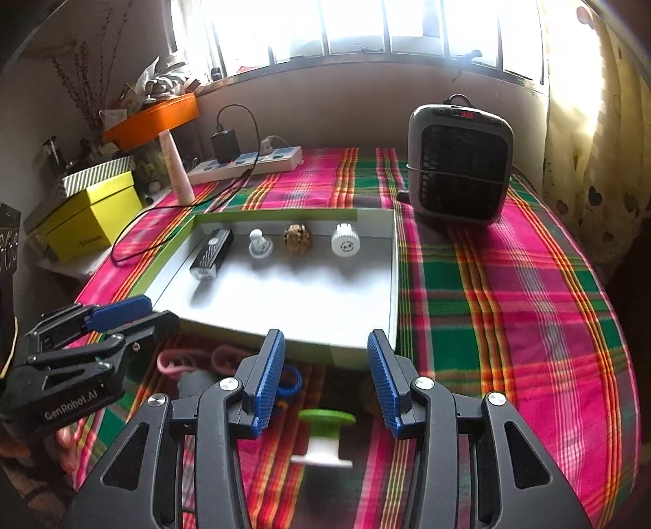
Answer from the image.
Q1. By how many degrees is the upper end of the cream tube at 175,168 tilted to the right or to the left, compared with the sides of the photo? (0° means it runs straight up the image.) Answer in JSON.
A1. {"direction": "left", "degrees": 18}

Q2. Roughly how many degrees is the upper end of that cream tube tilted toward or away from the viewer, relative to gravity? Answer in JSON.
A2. {"direction": "away", "degrees": 2}

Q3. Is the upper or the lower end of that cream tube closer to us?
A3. upper

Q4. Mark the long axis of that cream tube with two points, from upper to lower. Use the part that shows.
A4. 164,130 and 188,205

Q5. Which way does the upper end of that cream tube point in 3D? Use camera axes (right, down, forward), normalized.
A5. [-0.10, -0.76, -0.64]

